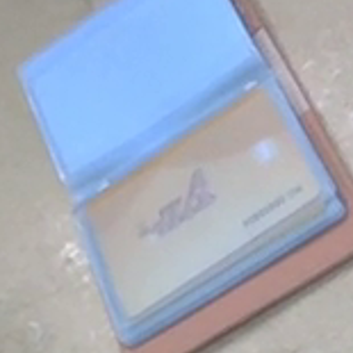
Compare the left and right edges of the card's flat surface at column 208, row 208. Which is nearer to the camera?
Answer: right
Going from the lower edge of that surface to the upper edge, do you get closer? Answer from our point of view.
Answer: no
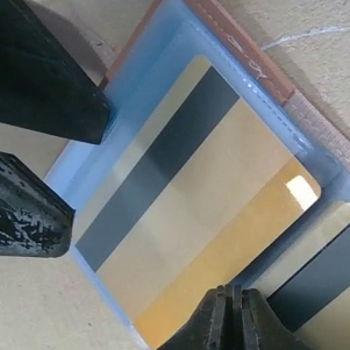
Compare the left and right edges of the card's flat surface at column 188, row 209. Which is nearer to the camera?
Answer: right
